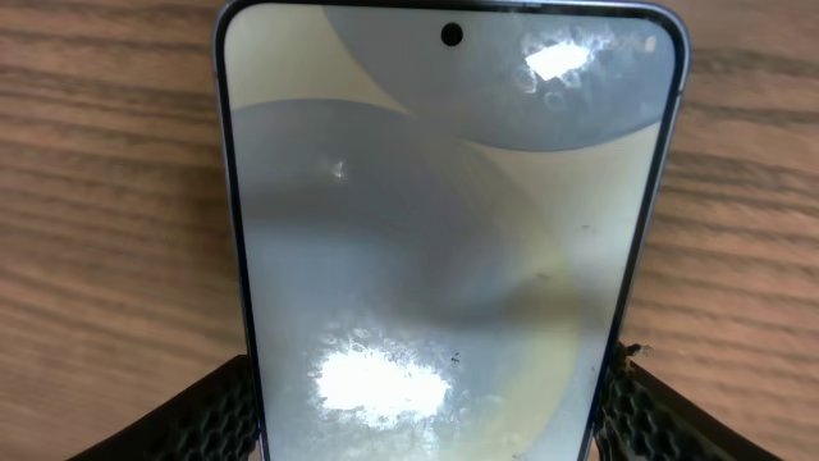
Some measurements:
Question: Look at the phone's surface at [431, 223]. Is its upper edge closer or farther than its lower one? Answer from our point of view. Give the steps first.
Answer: Normal (right, down, forward): (-0.04, 0.33, -0.94)
Result: Closer

